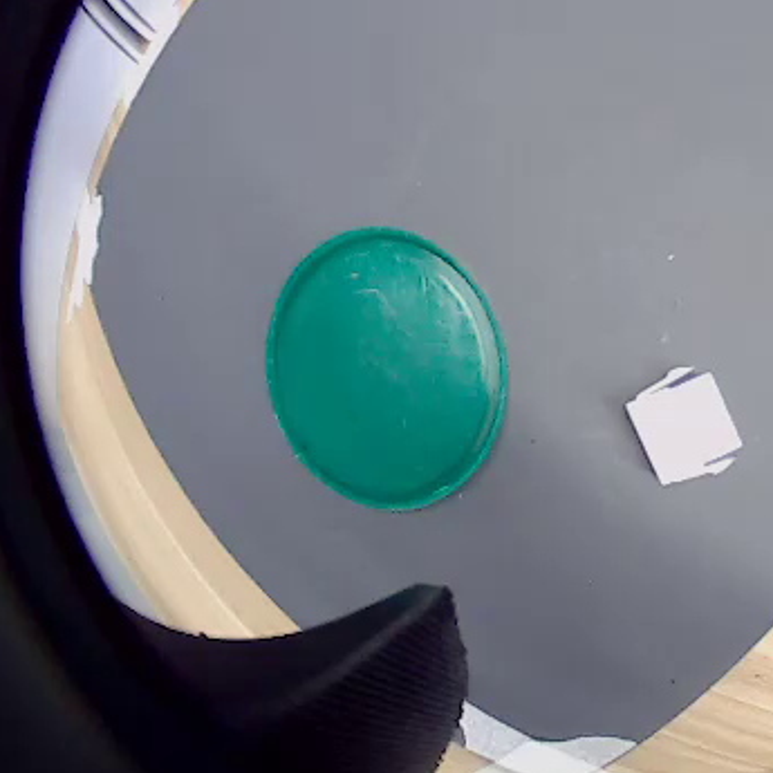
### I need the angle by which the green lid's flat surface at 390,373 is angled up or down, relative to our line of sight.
0°

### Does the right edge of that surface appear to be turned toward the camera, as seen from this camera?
yes

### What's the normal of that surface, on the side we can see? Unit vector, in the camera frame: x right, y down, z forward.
[-0.41, 0.03, -0.91]

